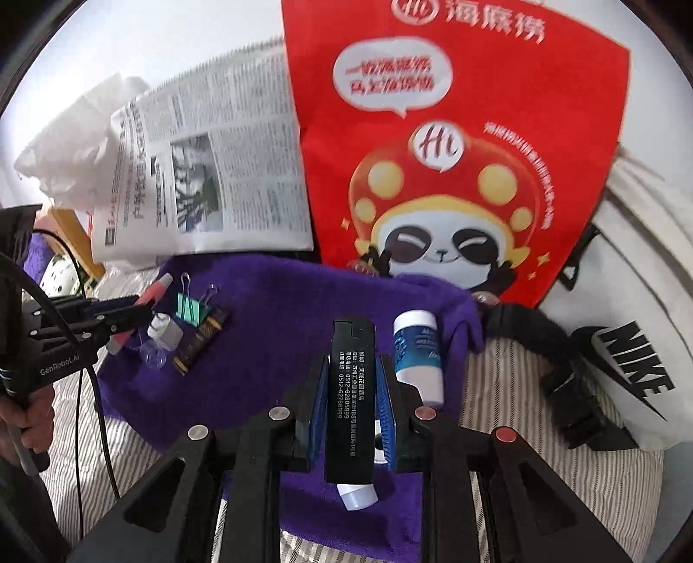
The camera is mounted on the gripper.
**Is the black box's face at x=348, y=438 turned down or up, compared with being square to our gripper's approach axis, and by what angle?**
33° up

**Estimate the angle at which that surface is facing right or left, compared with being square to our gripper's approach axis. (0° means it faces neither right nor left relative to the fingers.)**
2° left

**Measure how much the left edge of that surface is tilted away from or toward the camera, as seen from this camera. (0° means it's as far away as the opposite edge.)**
2° away

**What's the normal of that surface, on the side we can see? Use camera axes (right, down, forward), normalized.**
(-0.05, -0.36, -0.93)

